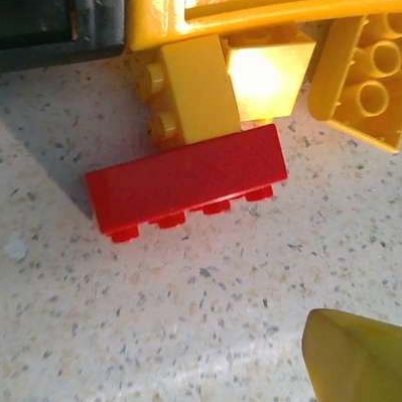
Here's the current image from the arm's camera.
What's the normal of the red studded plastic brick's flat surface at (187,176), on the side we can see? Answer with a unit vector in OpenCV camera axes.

[0.34, 0.03, -0.94]

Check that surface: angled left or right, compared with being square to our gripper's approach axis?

Right.

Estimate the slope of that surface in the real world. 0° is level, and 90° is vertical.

1°.

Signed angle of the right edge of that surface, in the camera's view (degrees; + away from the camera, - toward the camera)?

18

